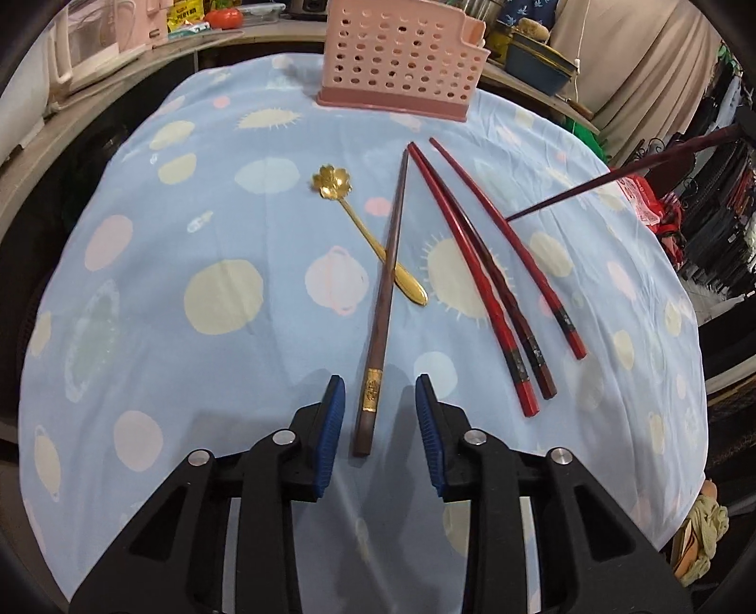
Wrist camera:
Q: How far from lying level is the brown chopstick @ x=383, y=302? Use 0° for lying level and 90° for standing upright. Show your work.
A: Ends: lower x=360, y=456; upper x=406, y=148
Axis, upper to lower (right, down, forward): (-0.13, 0.85, -0.51)
Up: (0.19, -0.46, -0.87)
Result: 1 degree
